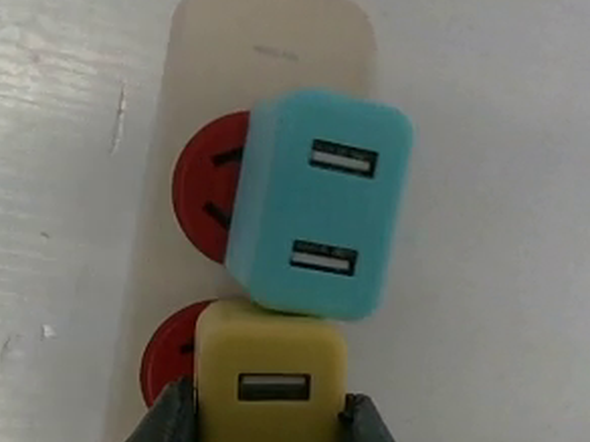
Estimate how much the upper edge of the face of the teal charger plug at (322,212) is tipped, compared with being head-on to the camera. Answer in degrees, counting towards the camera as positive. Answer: 2
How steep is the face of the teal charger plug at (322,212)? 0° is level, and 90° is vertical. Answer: 6°
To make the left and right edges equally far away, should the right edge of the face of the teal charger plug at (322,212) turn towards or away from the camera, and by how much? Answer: turn it 9° towards the camera
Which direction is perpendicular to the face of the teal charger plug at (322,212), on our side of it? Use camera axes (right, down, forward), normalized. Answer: x=0.12, y=0.05, z=-0.99
